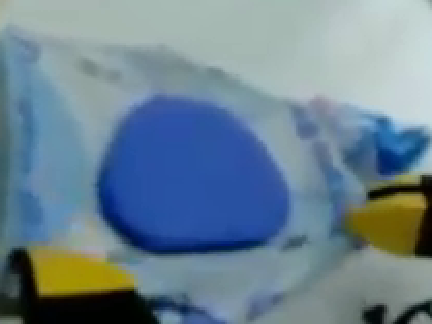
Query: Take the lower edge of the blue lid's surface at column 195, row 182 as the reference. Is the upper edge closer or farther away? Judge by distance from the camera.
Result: farther away
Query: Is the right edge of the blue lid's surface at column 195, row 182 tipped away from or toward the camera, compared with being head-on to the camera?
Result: away
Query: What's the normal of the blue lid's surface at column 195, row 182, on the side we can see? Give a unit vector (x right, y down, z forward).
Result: x=0.66, y=-0.42, z=-0.62
